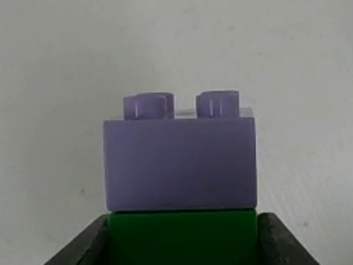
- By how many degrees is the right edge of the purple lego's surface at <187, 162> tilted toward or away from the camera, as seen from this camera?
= toward by 4 degrees
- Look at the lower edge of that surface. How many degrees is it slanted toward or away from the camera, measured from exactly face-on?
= away by 8 degrees
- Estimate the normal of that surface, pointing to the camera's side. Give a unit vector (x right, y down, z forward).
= [-0.08, 0.09, -0.99]
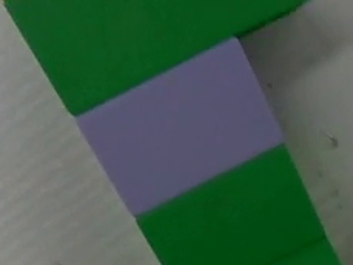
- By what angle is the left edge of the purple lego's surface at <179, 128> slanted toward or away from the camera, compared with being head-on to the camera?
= away by 2 degrees
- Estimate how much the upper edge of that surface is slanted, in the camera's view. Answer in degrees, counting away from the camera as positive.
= -9
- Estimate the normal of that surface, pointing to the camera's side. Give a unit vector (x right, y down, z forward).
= [-0.05, 0.15, -0.99]
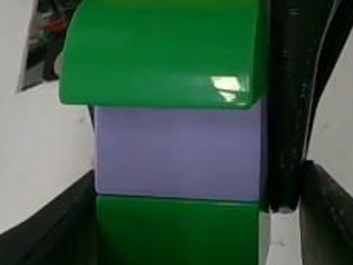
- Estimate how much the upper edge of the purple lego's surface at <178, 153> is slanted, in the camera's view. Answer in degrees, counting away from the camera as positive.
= -18
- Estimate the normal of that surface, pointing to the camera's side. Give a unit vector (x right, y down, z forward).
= [-0.23, 0.26, -0.94]
